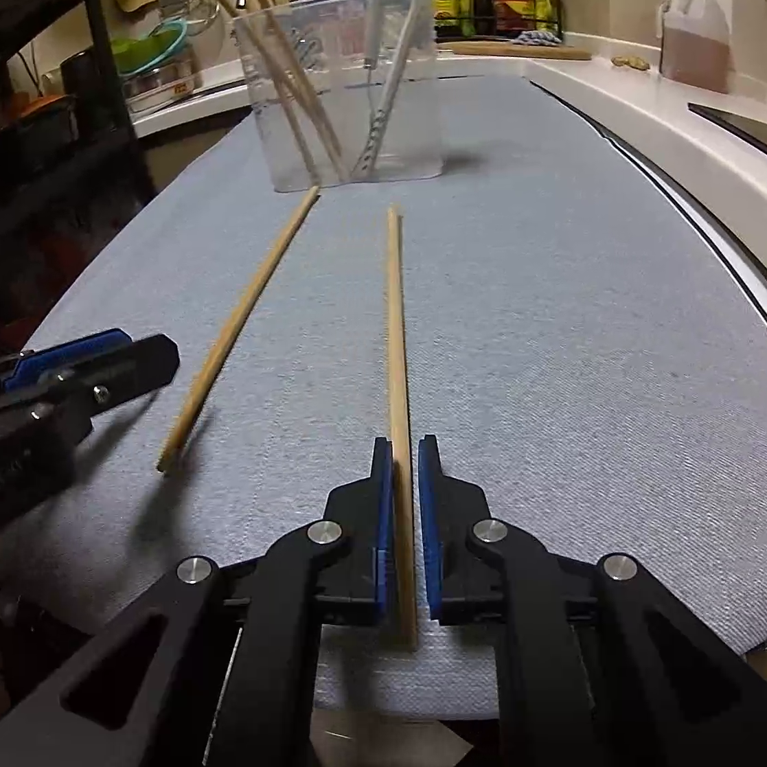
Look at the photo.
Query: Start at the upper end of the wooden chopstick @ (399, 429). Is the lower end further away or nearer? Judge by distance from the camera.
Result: nearer
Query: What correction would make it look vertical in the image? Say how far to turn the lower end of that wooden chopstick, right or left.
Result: turn it 2 deg left
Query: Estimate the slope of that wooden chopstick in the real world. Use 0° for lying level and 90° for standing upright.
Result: 1 deg
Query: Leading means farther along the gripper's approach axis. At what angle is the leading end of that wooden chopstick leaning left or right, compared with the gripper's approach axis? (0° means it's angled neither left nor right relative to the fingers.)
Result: 2 deg left
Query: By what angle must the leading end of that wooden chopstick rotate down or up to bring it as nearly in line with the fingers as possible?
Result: turn it 28 deg down
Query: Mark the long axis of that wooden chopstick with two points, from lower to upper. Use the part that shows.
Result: (408, 650) and (391, 207)
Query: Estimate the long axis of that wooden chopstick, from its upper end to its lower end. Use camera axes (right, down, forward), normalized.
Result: (0.00, 0.74, -0.68)
